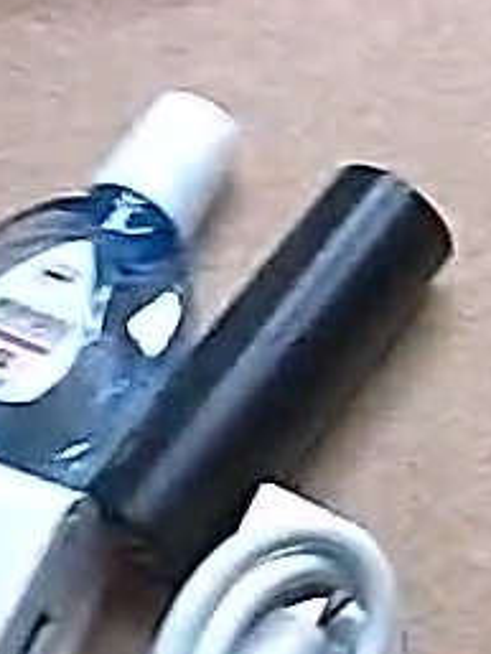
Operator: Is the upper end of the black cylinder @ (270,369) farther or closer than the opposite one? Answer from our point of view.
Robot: farther
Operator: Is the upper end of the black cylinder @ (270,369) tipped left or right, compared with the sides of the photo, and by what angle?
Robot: 38° right
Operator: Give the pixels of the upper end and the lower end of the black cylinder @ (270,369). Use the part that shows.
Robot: (413,186) and (127,553)
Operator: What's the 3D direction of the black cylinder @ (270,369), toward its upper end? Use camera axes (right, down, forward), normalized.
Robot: (0.58, -0.73, 0.37)
